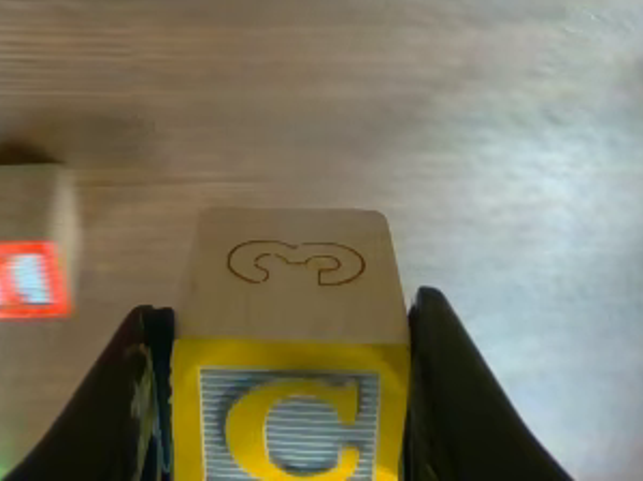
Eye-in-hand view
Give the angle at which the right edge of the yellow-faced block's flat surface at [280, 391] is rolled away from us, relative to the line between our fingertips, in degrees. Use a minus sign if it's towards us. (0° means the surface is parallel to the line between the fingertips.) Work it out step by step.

Normal (right, down, forward): x=0.04, y=0.56, z=-0.83
Line between the fingertips: x=1.00, y=0.00, z=0.08
Result: -1

